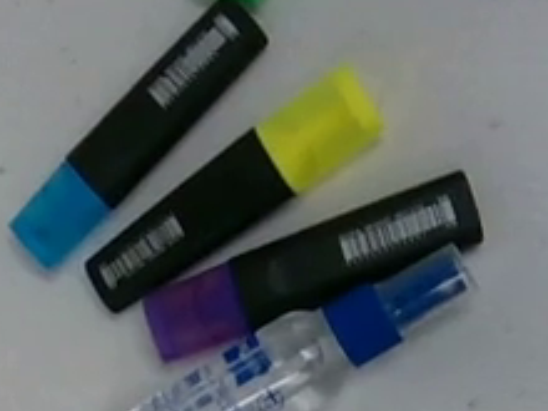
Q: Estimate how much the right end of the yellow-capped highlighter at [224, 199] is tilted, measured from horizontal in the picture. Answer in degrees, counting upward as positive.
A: 35
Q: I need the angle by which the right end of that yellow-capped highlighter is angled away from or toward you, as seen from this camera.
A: toward by 10 deg
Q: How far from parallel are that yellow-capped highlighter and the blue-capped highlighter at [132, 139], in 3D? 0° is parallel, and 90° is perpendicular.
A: 13 deg
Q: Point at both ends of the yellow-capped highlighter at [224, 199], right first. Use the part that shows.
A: [370, 98] and [94, 288]
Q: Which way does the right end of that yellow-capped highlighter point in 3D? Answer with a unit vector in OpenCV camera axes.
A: [0.84, -0.53, -0.13]
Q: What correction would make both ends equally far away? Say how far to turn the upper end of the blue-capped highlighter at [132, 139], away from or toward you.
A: turn it away from me by 3 deg
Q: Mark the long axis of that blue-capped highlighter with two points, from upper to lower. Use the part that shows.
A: [249, 13] and [27, 251]
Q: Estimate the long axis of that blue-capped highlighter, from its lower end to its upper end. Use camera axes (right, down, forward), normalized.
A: [0.73, -0.69, -0.01]
